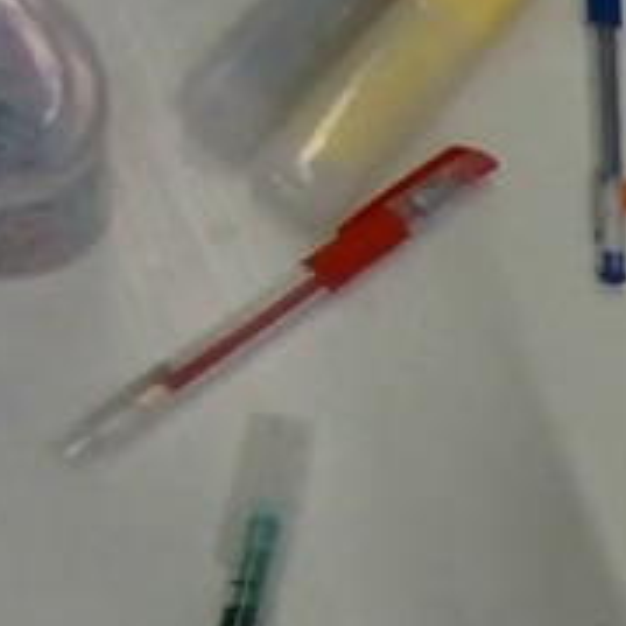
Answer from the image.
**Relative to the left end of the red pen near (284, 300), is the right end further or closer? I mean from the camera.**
further

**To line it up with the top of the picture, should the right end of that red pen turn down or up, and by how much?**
turn it down by 36°

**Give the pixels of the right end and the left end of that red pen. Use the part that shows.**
(487, 153) and (65, 457)

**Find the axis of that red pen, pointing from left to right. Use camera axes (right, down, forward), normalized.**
[0.74, -0.62, 0.25]

